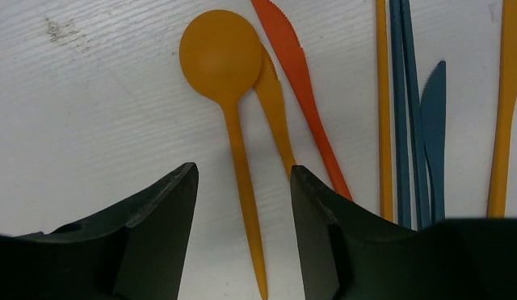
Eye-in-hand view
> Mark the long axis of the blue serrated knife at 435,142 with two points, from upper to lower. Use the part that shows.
433,61 and 437,223
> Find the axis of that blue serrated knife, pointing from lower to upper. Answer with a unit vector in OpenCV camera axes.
[-0.18, -0.93, -0.31]
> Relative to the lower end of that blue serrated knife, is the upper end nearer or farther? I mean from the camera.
nearer
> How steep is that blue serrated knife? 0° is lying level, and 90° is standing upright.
0°
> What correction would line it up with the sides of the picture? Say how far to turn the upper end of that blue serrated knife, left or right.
turn it 2° right
